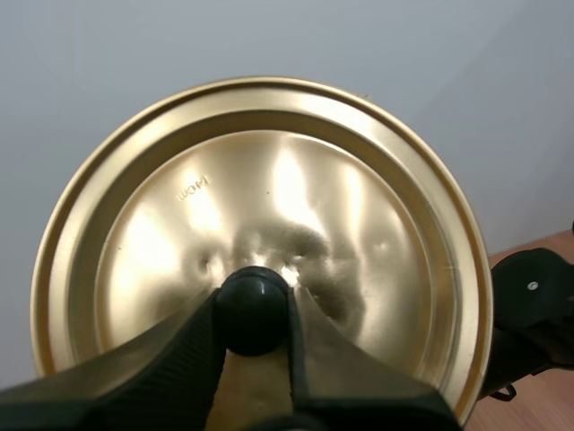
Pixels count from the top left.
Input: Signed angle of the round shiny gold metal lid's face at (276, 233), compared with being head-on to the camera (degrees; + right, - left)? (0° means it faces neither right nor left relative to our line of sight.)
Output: -4
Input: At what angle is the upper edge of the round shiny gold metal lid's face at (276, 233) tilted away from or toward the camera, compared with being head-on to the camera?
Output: away by 3°
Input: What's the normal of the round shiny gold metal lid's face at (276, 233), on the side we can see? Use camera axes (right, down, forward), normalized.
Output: x=-0.04, y=-0.11, z=-0.99
